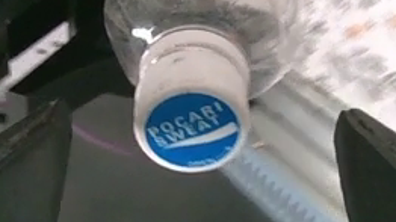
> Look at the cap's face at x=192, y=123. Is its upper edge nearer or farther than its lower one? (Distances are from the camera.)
nearer
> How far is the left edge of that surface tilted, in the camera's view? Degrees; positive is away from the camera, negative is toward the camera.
1
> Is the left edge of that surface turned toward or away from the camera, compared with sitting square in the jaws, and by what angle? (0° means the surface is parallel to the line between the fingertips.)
1 deg toward
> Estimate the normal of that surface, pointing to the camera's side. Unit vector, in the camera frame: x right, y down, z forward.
x=-0.01, y=0.59, z=-0.81
